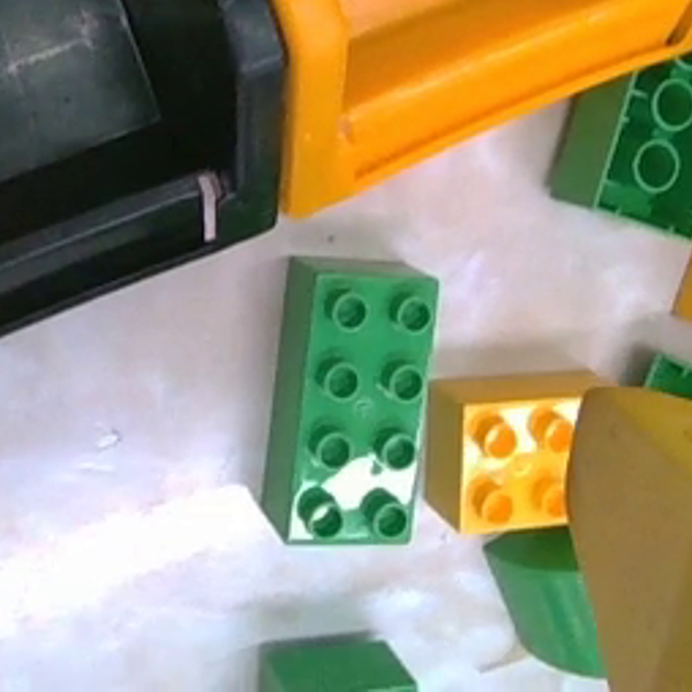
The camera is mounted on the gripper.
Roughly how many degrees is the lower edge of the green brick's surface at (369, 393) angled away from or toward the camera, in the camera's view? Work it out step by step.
Normal (right, down, forward): x=0.35, y=0.26, z=-0.90
Result: 19 deg away from the camera.
